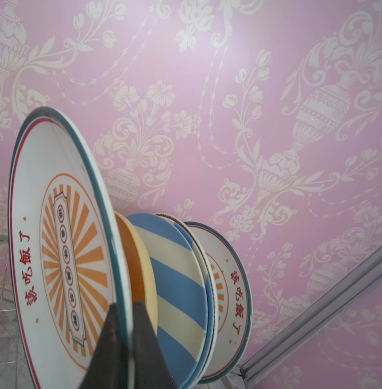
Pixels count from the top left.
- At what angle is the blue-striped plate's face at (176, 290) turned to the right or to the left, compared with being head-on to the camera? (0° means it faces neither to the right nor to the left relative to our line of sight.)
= 39 deg left
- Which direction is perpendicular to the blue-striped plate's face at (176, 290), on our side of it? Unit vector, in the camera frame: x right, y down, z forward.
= [-0.58, -0.20, -0.79]
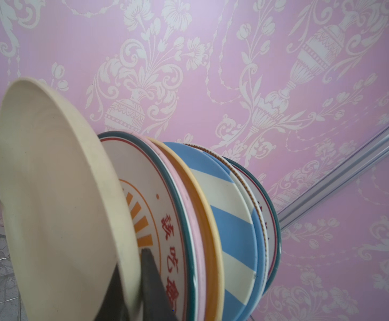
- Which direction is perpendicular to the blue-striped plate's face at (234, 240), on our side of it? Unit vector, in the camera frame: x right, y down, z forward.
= [-0.41, -0.16, -0.90]
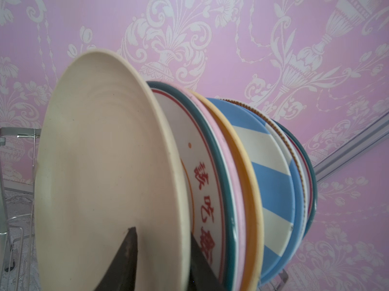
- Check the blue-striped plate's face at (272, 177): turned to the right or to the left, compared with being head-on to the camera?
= left
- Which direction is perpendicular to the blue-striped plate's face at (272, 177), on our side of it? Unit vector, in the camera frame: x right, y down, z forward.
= [-0.55, -0.06, -0.83]
